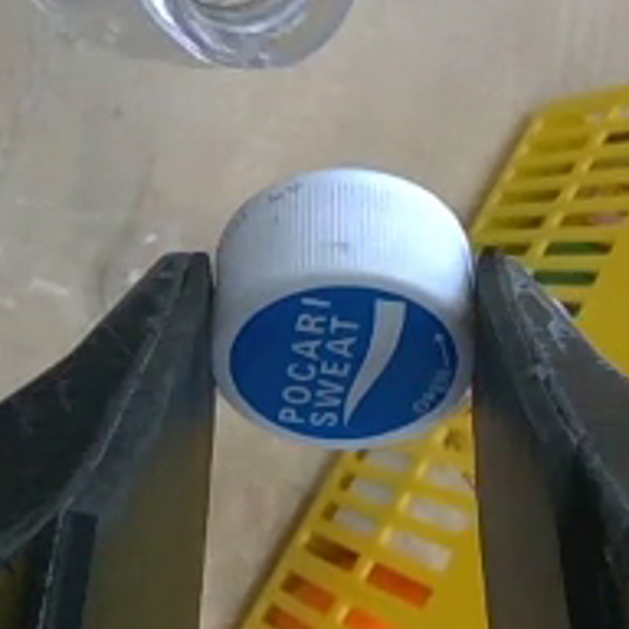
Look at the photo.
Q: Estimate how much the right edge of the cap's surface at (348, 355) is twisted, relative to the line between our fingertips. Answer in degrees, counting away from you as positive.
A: 0
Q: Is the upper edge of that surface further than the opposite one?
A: nope
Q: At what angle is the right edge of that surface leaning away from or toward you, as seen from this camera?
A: 1 degree toward
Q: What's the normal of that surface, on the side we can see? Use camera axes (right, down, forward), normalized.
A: [-0.03, 0.65, -0.76]
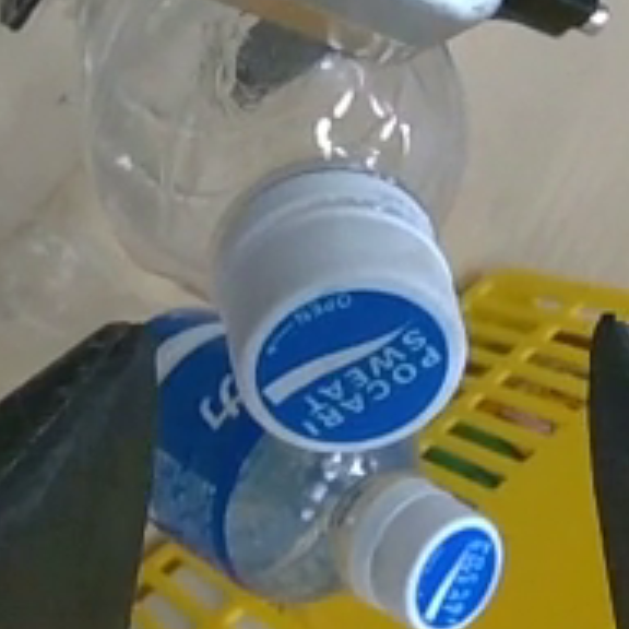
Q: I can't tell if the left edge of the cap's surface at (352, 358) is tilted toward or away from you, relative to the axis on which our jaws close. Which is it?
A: toward
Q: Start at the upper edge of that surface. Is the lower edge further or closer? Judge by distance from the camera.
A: further
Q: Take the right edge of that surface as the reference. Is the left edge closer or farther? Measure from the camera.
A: closer
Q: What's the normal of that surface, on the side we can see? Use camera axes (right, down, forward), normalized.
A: [0.18, 0.50, -0.85]
